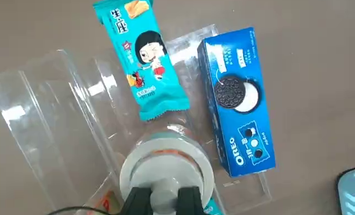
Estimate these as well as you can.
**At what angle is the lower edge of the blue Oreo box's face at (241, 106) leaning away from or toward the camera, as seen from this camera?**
4 deg away.

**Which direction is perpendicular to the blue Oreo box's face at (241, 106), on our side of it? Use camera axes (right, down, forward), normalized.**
[0.02, 0.07, -1.00]

